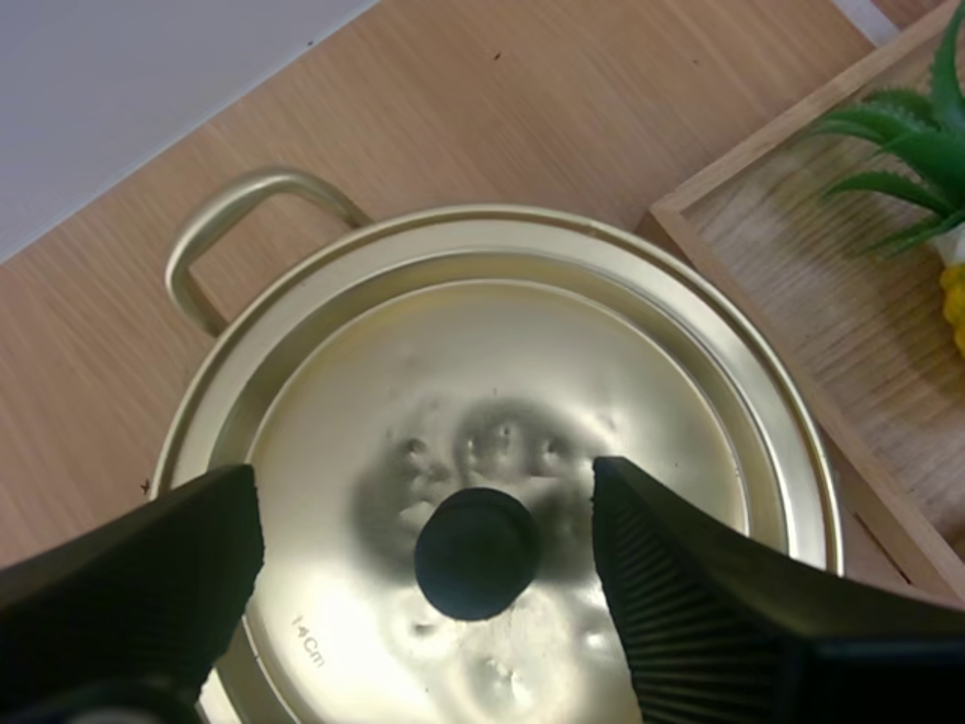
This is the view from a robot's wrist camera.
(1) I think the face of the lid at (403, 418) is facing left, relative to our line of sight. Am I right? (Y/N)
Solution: Y
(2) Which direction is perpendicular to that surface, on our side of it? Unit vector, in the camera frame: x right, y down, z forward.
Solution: [-0.14, -0.19, -0.97]
